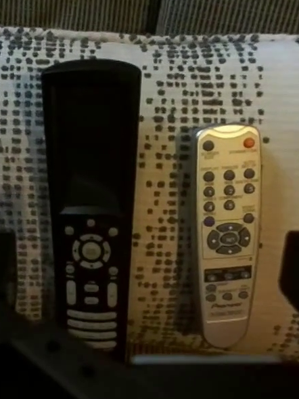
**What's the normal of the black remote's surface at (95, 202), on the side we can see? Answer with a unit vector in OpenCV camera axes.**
[0.06, 0.36, -0.93]

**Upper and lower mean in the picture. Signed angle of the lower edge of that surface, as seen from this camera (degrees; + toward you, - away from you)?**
-21

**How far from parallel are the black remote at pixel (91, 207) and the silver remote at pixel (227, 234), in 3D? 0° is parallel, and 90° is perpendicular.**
7°

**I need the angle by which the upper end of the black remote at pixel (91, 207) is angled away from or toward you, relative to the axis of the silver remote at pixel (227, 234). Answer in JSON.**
{"direction": "toward", "degrees": 6}

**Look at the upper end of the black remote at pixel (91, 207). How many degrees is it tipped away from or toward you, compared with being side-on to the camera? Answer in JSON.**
{"direction": "toward", "degrees": 24}

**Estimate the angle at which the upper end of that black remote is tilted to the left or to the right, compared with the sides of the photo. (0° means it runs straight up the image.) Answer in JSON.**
{"direction": "left", "degrees": 1}

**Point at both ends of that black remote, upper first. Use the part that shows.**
(90, 59) and (93, 358)

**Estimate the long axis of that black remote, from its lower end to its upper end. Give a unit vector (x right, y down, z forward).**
[0.03, -0.94, -0.35]

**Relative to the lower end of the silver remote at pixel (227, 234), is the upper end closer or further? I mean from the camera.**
Closer

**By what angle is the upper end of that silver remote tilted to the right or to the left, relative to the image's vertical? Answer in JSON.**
{"direction": "right", "degrees": 1}

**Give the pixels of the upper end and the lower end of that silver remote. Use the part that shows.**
(229, 124) and (224, 348)

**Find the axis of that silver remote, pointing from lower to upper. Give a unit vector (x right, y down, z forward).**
[-0.01, -0.97, -0.25]

